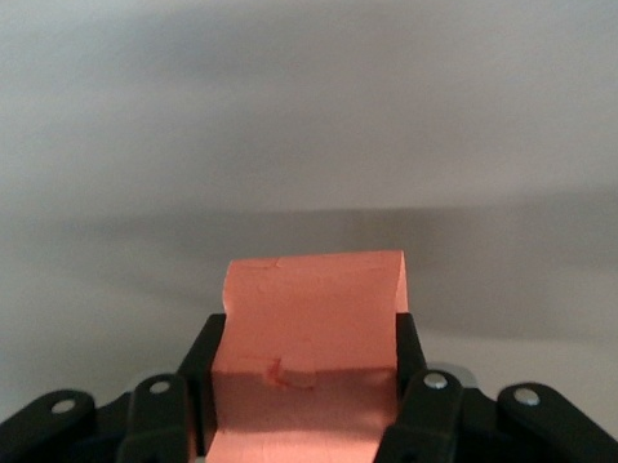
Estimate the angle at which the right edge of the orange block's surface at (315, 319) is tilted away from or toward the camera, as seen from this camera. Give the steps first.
Normal (right, down, forward): (-0.10, -0.75, -0.65)
Result: Toward by 7 deg.

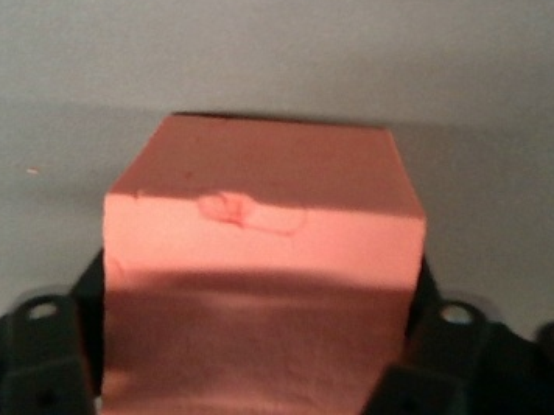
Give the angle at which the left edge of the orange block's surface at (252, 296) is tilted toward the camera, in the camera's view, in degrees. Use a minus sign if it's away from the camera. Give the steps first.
Normal (right, down, forward): (-0.03, 0.42, -0.91)
Result: -4

